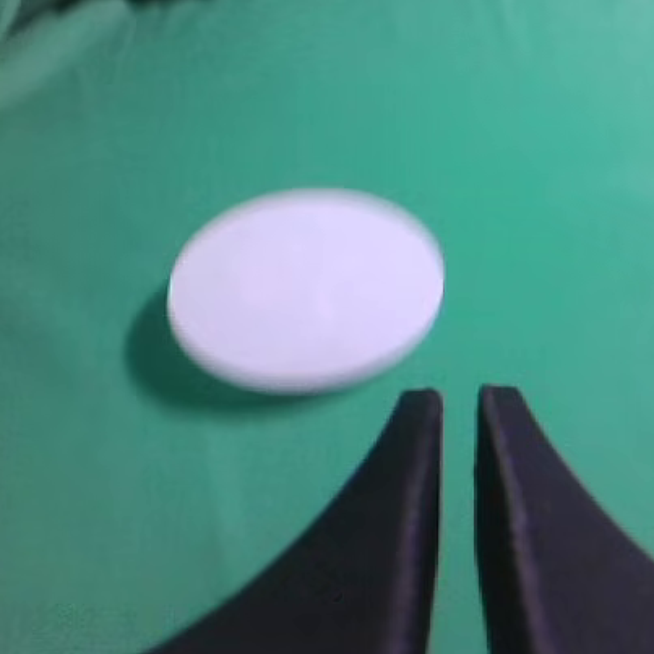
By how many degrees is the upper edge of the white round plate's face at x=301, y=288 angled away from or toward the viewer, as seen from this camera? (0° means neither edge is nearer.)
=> Away by 47 degrees
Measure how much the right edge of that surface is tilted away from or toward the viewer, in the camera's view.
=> Toward by 9 degrees
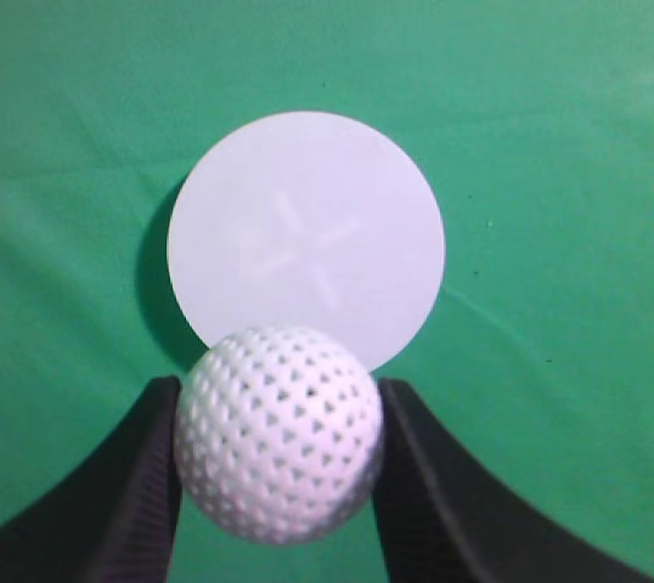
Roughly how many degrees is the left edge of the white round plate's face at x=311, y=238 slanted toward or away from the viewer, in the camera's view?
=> Toward by 1 degree
